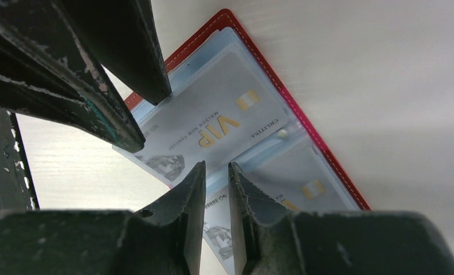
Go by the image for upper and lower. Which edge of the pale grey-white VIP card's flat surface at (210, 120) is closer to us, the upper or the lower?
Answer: Upper
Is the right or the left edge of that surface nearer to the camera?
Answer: Right
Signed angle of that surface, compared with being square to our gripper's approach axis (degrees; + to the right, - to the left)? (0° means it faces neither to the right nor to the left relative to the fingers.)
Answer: -16
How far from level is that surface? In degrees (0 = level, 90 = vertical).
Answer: 4°
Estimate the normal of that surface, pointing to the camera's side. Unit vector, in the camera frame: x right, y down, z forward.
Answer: x=-0.19, y=0.22, z=-0.96
